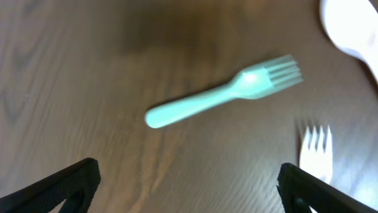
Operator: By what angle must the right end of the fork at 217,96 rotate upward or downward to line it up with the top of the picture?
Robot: Turn it 20 degrees downward.
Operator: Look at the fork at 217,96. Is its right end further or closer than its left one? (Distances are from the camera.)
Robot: Closer.
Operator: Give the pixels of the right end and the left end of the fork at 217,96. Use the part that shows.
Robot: 298,67 and 145,122
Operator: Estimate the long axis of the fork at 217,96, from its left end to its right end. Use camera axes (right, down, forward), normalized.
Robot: x=0.89, y=-0.32, z=-0.32
